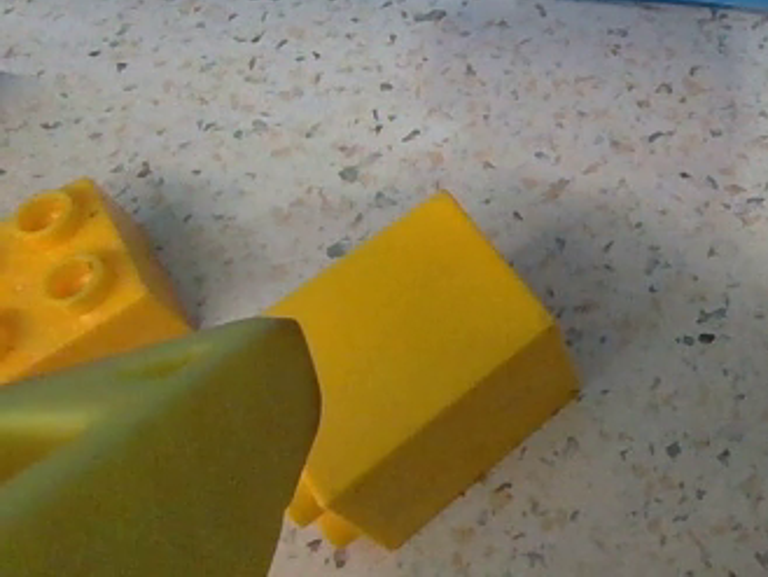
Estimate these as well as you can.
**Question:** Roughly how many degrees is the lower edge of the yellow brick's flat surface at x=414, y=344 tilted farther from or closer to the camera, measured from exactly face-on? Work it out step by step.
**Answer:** Normal (right, down, forward): x=-0.28, y=-0.42, z=-0.86
Result: 23 deg closer

